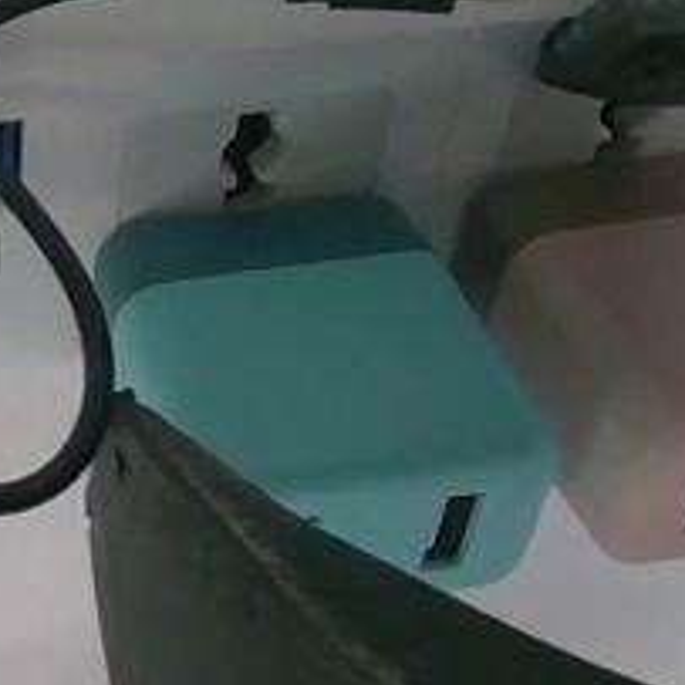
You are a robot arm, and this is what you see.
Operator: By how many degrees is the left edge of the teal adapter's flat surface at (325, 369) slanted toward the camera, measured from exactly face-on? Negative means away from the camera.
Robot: 12
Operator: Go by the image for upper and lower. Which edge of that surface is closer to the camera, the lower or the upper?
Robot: The lower edge
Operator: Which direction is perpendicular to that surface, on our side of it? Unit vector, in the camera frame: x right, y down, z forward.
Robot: [0.16, -0.67, -0.72]
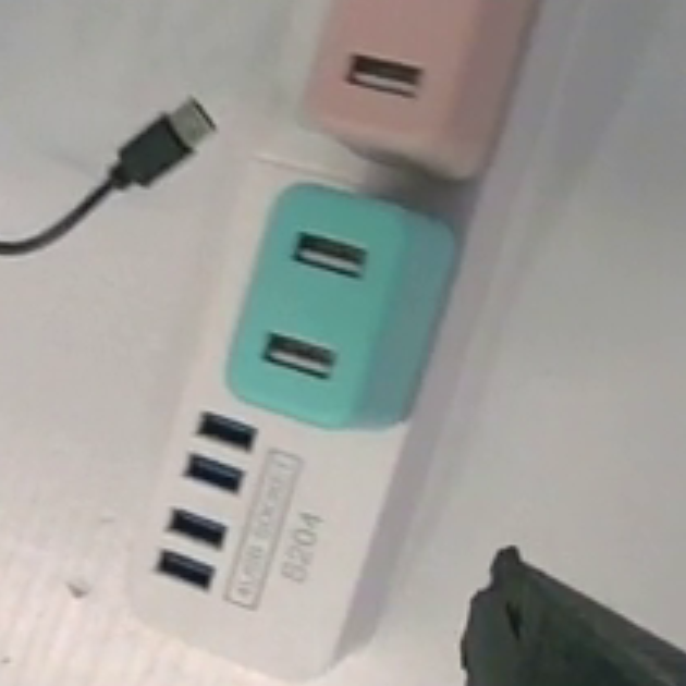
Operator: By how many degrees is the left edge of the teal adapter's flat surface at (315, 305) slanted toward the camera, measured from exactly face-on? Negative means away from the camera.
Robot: -17
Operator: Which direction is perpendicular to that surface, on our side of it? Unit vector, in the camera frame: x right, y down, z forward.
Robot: [-0.27, -0.03, -0.96]
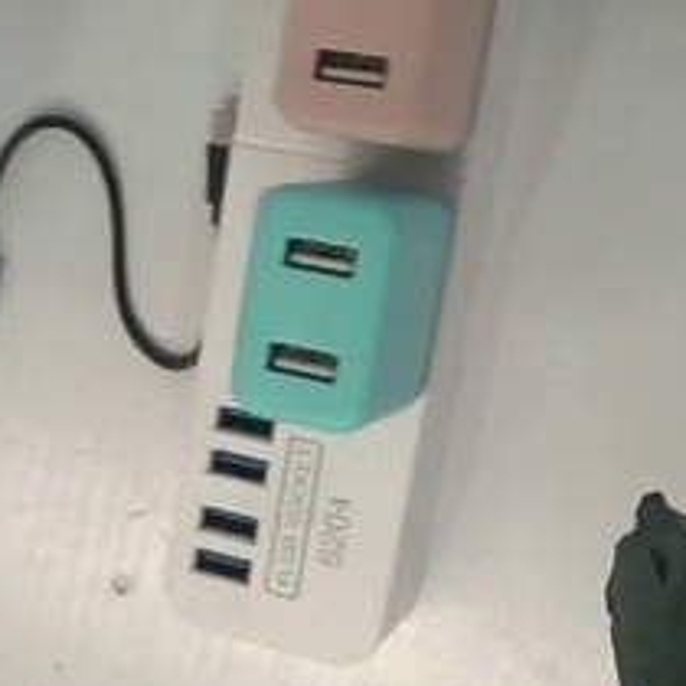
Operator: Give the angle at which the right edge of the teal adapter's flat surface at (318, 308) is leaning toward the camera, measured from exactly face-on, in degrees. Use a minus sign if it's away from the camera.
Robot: 18
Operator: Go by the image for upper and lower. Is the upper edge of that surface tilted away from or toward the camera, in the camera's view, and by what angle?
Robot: Toward the camera by 4 deg
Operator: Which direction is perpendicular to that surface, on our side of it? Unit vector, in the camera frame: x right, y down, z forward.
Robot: [-0.29, 0.09, -0.95]
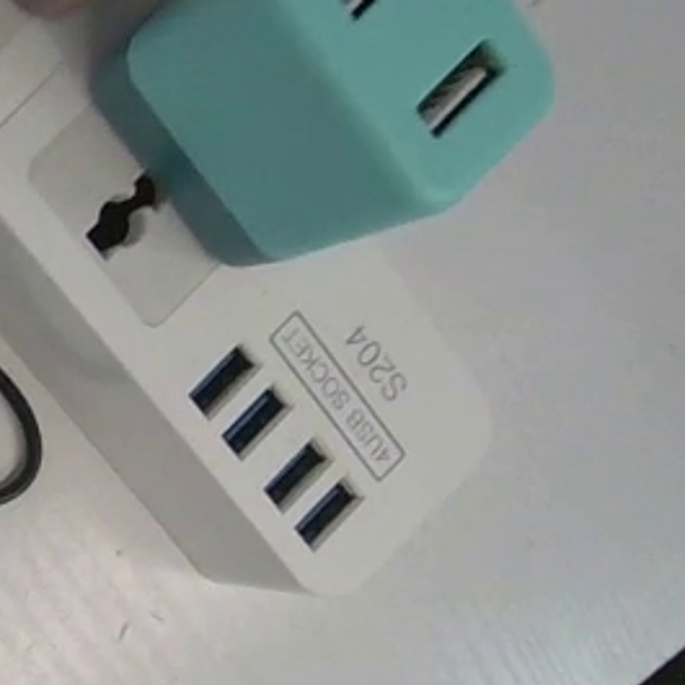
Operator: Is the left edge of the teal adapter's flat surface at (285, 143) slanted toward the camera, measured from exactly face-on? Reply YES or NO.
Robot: NO
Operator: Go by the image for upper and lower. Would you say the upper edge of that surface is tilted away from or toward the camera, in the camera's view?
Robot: Toward the camera
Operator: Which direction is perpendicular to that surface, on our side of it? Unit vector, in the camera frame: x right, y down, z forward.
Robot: [-0.55, 0.64, -0.54]
